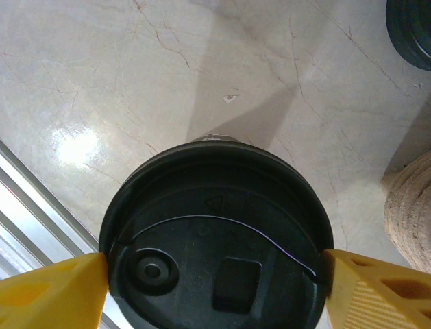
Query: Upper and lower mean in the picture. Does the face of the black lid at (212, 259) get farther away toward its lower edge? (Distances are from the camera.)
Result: yes
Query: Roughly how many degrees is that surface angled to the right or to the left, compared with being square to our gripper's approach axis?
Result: left by 3°
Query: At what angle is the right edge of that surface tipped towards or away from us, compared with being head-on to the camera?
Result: towards by 3°
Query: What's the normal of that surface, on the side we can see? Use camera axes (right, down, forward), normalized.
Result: [-0.03, 0.15, -0.99]
